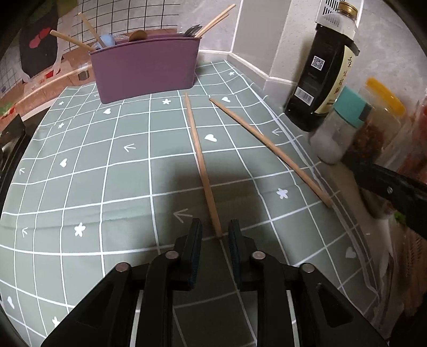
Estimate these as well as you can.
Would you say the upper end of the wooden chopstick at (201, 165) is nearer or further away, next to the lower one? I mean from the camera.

further away

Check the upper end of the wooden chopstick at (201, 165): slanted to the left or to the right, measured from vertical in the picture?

left

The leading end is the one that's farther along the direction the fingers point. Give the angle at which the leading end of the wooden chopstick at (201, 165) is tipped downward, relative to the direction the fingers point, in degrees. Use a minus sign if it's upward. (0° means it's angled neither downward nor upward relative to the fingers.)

-41

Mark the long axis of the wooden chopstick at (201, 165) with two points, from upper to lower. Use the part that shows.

(185, 93) and (219, 237)

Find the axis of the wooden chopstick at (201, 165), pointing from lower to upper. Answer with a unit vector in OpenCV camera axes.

[-0.22, -0.79, 0.57]

